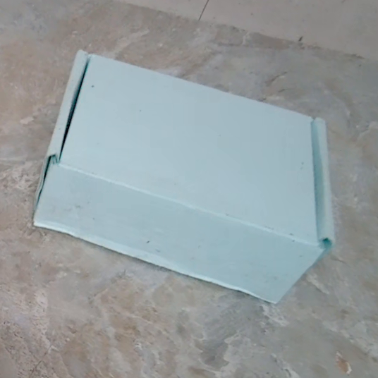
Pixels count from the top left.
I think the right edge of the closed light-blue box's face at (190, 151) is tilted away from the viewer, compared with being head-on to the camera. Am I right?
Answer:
yes
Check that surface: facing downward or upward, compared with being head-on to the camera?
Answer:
up
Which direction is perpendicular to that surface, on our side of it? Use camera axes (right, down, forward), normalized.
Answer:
[0.42, -0.67, -0.61]
